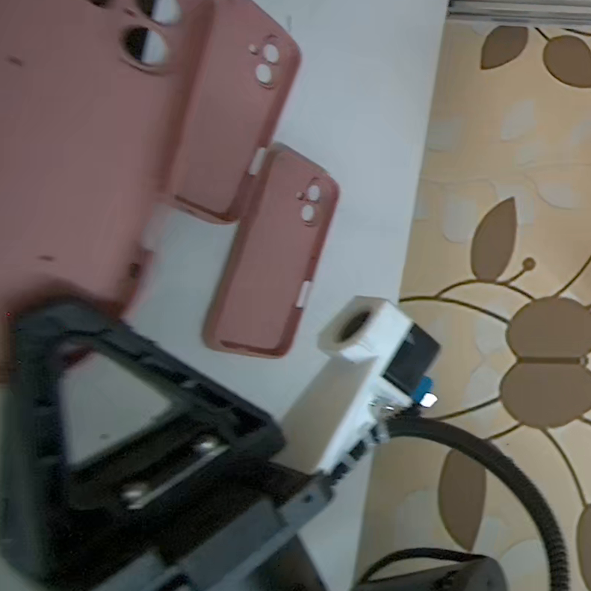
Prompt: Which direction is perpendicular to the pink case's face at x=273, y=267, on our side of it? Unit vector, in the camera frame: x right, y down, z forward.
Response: x=0.78, y=0.08, z=-0.62

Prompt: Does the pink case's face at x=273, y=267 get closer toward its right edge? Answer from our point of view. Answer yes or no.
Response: No

